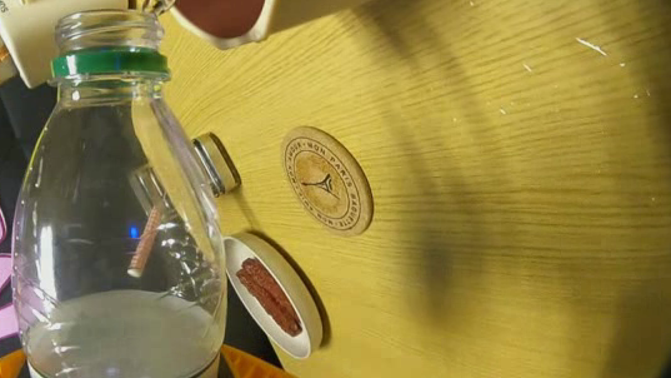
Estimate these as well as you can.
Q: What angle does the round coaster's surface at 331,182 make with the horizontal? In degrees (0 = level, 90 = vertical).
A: 3°
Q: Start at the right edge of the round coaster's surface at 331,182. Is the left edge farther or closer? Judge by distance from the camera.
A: Farther
